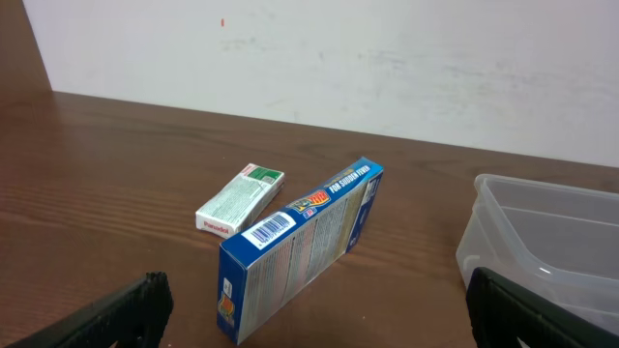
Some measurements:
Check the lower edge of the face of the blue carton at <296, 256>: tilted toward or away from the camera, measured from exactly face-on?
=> away
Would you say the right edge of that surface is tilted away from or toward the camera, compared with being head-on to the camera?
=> away
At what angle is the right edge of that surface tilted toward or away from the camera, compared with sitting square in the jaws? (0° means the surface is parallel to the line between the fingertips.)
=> 49 degrees away
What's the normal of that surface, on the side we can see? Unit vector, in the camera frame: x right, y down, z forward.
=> (0.75, 0.47, -0.46)
